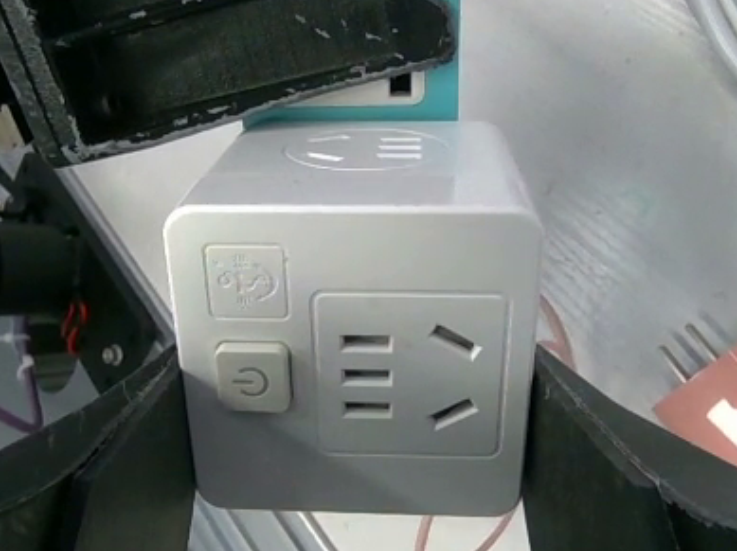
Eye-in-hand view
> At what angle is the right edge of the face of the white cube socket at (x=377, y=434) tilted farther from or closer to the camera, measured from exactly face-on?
Closer to the camera by 4°
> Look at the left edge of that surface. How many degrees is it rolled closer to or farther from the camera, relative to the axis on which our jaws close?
Farther from the camera by 4°
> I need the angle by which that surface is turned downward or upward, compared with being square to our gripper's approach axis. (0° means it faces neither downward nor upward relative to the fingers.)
Upward by 30°
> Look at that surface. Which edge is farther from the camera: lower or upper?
The lower edge
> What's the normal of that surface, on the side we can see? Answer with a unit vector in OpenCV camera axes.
[-0.07, 0.34, -0.94]
